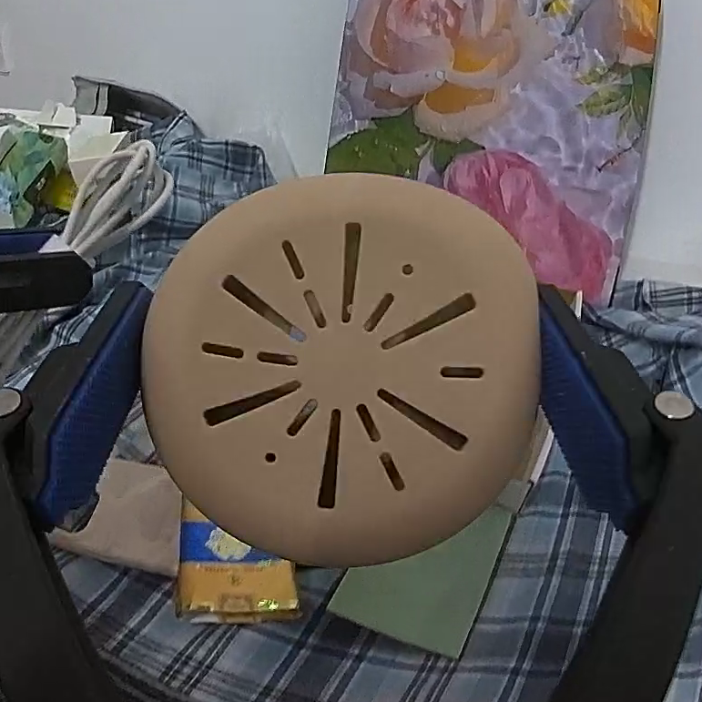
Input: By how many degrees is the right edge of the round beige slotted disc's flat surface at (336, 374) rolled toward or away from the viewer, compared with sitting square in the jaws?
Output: Toward by 5°
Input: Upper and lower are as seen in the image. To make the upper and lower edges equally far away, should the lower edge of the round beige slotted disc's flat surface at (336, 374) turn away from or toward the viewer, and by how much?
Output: Turn it away from the viewer by 1°
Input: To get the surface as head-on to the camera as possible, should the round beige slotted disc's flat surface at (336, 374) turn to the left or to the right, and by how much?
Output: Turn it right by 5°
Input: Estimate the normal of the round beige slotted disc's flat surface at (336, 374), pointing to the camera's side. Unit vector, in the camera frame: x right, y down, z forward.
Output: x=-0.06, y=-0.07, z=-1.00
